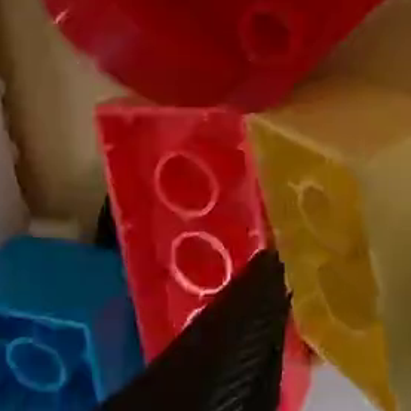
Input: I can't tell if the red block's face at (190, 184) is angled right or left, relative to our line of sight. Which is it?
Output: Left.
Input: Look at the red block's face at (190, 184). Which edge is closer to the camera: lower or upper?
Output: The upper edge.
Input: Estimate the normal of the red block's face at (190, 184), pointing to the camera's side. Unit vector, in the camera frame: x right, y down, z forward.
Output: x=-0.53, y=0.47, z=-0.70
